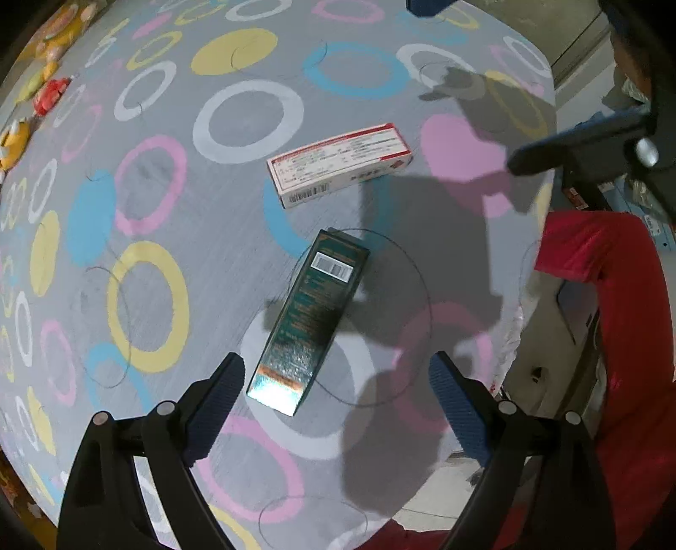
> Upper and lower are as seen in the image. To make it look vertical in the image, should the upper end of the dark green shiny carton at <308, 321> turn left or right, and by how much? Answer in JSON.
{"turn": "left", "degrees": 24}
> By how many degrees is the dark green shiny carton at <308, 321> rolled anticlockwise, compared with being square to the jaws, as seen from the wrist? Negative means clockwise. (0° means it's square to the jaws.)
-25
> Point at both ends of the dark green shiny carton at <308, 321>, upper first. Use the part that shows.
<346, 234> and <270, 408>
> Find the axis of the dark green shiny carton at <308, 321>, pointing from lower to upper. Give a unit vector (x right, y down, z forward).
x=0.40, y=-0.91, z=0.14
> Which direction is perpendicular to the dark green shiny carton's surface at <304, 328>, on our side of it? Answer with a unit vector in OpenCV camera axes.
x=0.06, y=-0.13, z=-0.99
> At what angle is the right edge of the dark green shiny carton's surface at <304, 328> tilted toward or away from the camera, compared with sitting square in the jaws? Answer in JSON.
{"direction": "away", "degrees": 2}
